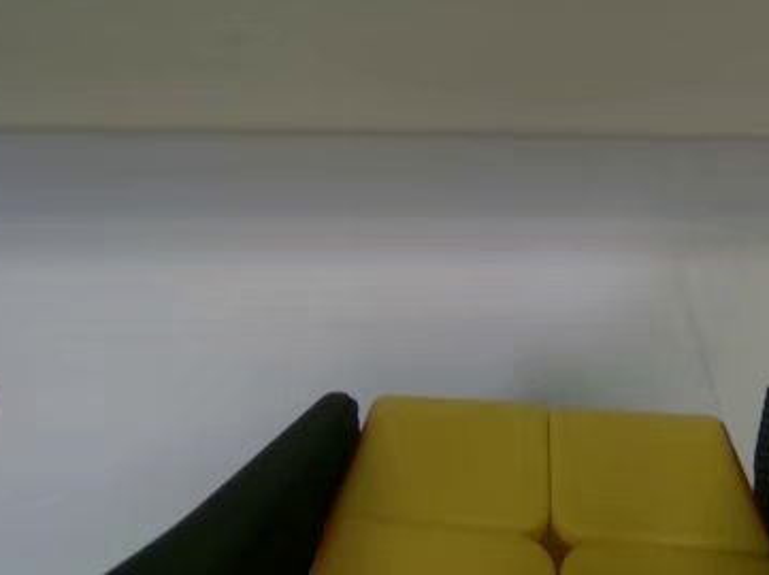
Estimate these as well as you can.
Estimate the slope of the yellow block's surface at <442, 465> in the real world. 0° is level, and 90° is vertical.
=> 14°
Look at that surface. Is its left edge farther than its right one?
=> yes
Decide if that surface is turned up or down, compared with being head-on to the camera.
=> up
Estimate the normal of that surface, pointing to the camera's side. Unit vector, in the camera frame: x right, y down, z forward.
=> x=-0.18, y=-0.72, z=-0.67
